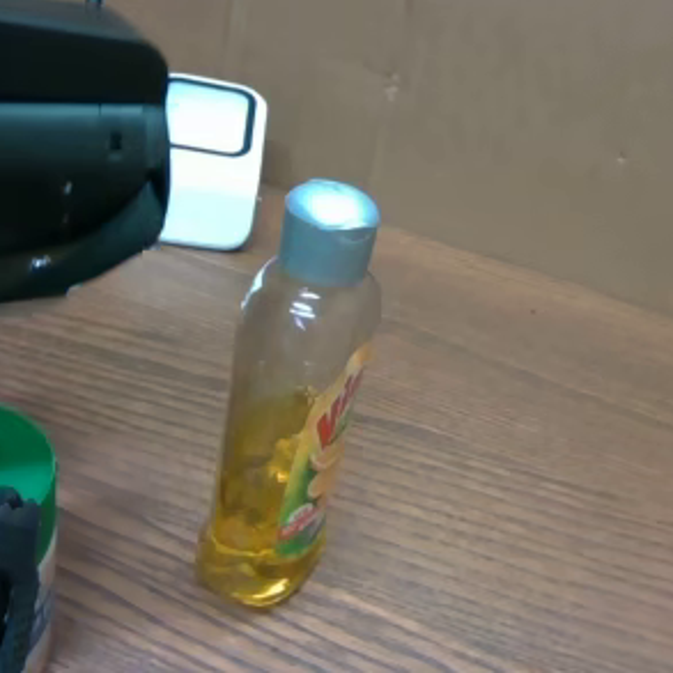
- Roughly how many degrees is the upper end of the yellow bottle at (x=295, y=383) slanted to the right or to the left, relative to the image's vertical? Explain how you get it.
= Ends: upper (x=338, y=183); lower (x=249, y=605)
Result: 12° right
